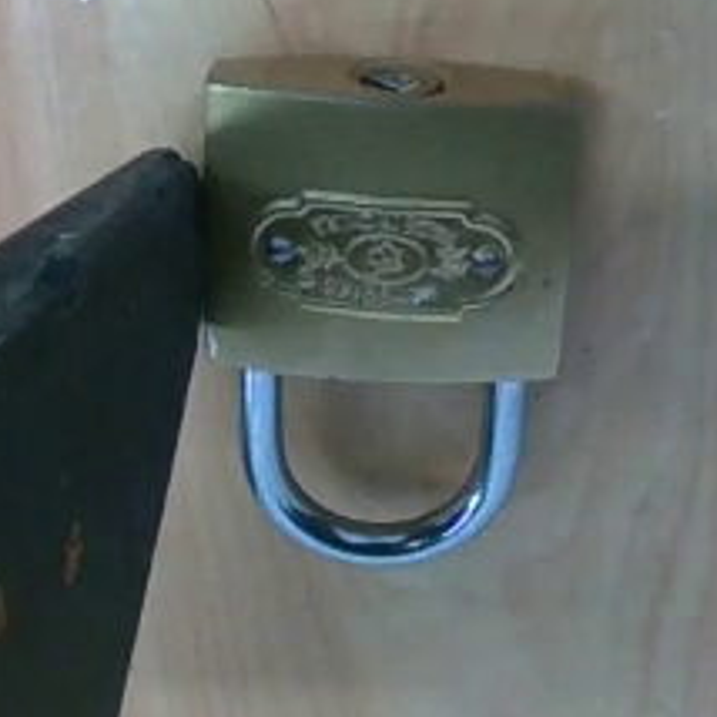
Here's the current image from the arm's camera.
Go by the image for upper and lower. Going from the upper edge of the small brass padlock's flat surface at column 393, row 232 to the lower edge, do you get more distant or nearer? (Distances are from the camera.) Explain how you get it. Normal (right, down, forward): (-0.10, 0.47, -0.88)
Result: More distant.
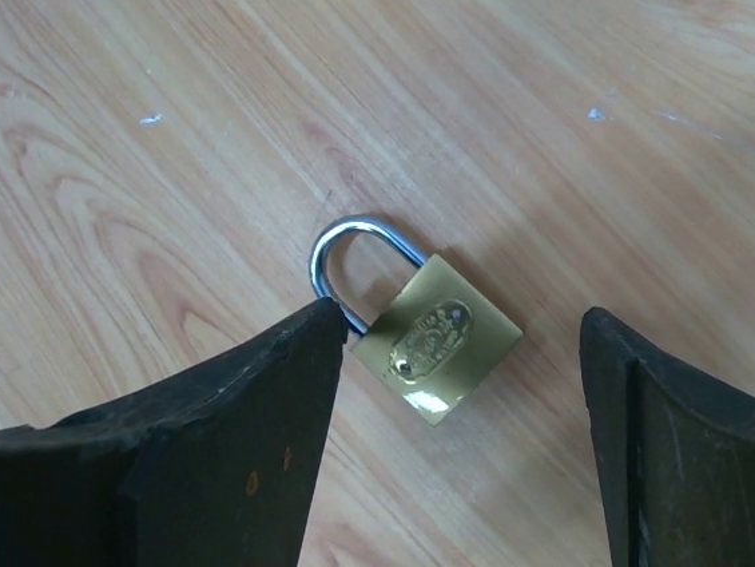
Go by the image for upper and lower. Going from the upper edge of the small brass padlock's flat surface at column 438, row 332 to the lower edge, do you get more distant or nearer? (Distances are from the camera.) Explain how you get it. Normal (right, down, forward): (-0.33, 0.10, -0.94)
Result: More distant.
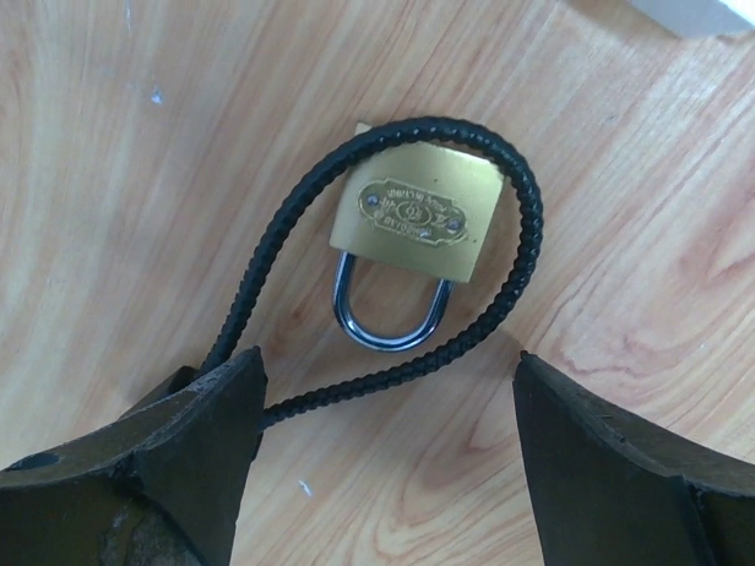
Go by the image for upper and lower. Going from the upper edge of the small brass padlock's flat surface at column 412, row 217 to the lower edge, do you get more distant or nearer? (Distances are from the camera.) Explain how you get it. Normal (right, down, forward): (-0.05, 0.38, -0.92)
Result: More distant.
